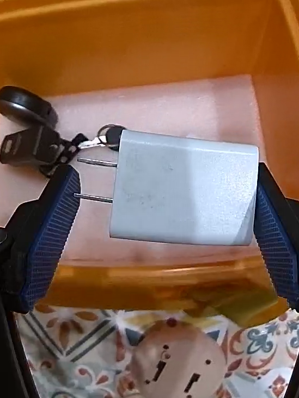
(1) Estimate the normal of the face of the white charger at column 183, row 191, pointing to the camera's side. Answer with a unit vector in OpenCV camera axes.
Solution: (-0.01, 0.06, -1.00)
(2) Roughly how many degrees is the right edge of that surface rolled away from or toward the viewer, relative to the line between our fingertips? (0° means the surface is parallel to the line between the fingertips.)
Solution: away by 1 deg
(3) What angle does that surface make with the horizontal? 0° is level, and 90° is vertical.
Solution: 14 deg
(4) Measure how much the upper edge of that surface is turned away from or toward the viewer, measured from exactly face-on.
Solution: toward by 2 deg
